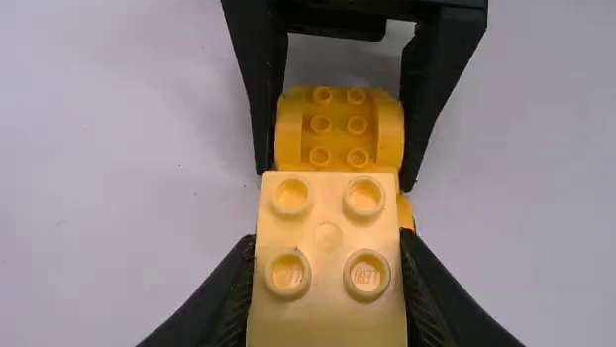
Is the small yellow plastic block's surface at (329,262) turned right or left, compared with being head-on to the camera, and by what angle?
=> 0°
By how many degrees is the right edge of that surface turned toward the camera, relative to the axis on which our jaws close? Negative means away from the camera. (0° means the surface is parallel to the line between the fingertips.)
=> 1
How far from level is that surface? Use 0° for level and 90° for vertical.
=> 6°
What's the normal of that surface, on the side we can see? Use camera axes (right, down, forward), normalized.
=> [-0.06, -0.33, -0.94]
